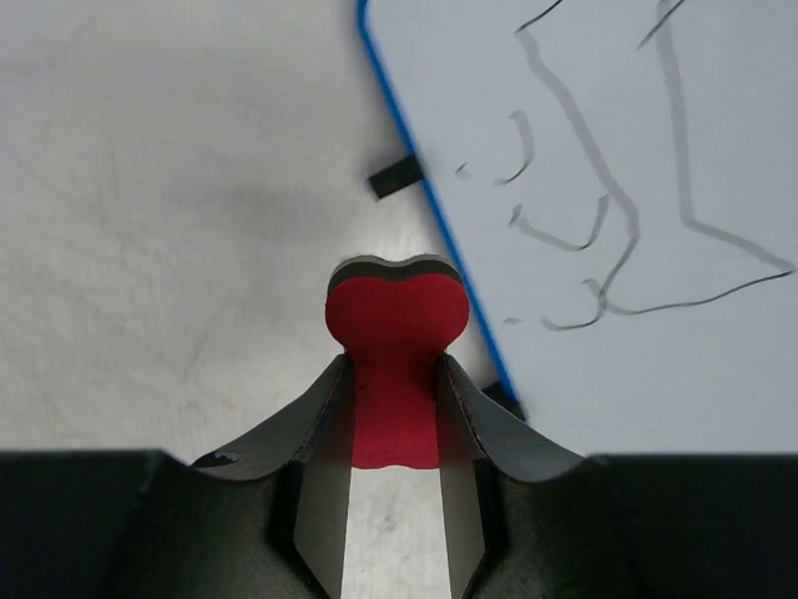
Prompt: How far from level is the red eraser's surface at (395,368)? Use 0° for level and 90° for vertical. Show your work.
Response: Normal (right, down, forward): (0.04, 0.48, -0.88)
Up: (0.17, 0.22, -0.96)
Result: 17°

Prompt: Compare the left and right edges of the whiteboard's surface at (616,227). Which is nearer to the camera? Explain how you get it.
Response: Normal (right, down, forward): (0.18, 0.21, -0.96)
Result: The left edge

